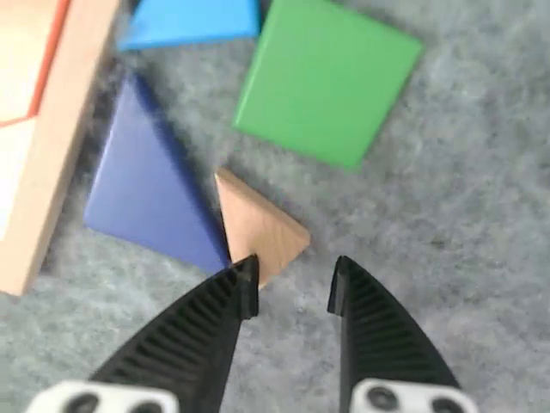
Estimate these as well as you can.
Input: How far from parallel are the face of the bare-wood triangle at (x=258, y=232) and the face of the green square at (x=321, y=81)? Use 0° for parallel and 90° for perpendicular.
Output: 3 degrees
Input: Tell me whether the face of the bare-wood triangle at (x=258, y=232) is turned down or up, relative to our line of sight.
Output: down
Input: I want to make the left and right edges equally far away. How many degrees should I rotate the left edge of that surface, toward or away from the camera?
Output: turn it 6 degrees toward the camera
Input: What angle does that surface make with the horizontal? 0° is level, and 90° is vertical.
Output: 1 degree
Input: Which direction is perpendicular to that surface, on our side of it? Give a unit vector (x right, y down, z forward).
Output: (-0.06, 0.44, -0.89)
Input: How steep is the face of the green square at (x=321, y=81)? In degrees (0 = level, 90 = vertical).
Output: 3 degrees
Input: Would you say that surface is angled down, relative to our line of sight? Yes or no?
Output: yes
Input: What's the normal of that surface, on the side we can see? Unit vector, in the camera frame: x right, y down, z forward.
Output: (-0.04, 0.49, -0.87)
